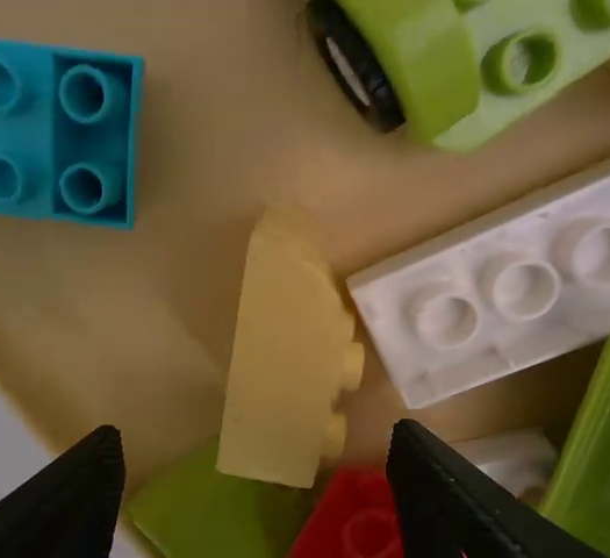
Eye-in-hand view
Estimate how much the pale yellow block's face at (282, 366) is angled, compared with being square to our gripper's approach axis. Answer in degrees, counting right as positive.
-6
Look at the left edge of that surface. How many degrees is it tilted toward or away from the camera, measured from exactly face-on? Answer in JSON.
{"direction": "away", "degrees": 3}
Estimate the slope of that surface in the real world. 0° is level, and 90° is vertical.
1°
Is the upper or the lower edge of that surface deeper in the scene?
The lower edge
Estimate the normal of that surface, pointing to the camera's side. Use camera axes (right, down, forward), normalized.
[0.00, 0.29, -0.96]
